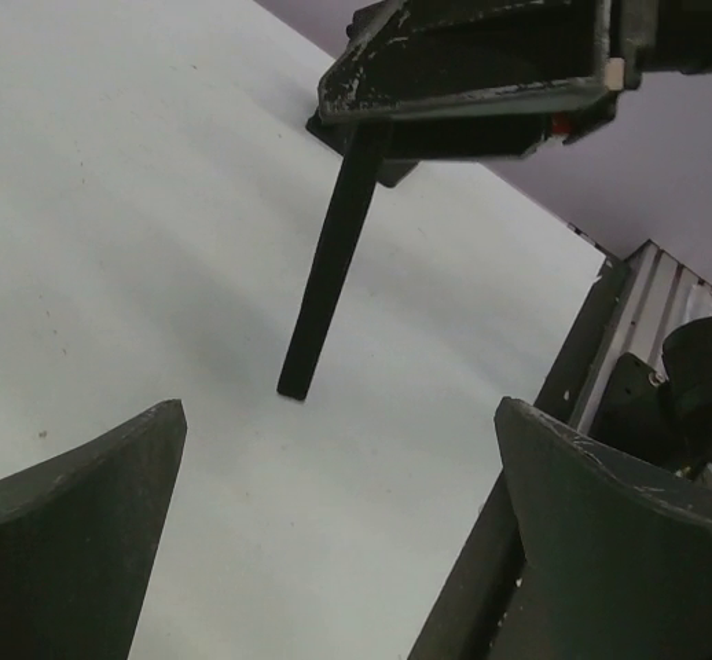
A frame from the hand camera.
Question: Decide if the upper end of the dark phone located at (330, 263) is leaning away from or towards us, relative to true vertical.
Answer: away from us

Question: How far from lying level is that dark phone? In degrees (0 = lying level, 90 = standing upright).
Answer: 56°

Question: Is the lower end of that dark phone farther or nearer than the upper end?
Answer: farther

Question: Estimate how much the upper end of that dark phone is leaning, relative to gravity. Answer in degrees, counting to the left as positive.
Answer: 10

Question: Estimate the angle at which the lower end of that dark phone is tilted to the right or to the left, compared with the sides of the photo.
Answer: to the left by 16°

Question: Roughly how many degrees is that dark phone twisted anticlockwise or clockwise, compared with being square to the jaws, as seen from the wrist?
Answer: clockwise by 20°

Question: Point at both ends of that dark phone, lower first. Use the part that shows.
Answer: (291, 398) and (372, 121)

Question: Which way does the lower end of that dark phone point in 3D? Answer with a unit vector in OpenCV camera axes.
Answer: x=-0.29, y=0.90, z=0.31

